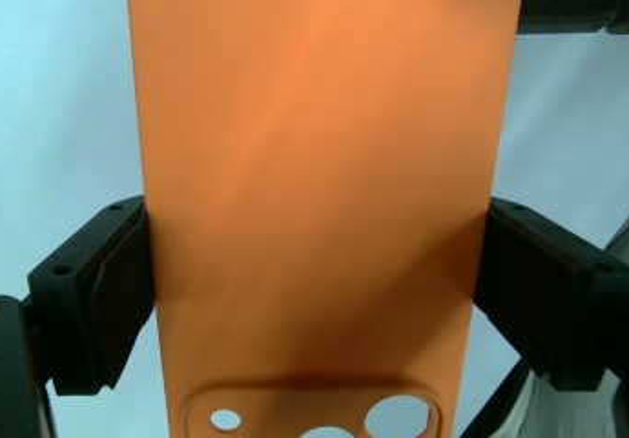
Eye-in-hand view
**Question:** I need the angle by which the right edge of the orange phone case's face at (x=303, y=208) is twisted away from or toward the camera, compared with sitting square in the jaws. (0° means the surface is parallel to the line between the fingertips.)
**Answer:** Away by 1°.

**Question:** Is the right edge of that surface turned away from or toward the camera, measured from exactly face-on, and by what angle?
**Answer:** Away by 3°.

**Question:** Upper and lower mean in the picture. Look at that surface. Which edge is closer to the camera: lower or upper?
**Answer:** Upper.

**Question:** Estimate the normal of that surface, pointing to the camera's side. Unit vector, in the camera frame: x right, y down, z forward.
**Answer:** x=0.07, y=0.26, z=-0.96

